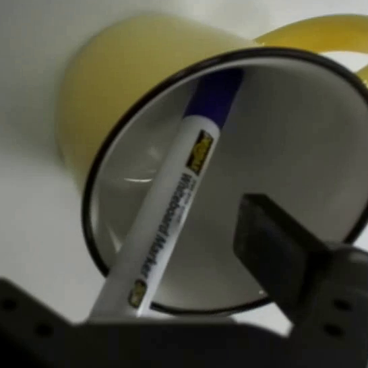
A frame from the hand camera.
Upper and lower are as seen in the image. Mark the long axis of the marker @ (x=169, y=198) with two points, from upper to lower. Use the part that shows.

(x=228, y=64) and (x=112, y=329)

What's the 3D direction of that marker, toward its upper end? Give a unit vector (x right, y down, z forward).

[0.31, -0.75, 0.58]

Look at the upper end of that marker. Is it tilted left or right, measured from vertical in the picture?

Right.

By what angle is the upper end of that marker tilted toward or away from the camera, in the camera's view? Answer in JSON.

{"direction": "away", "degrees": 36}

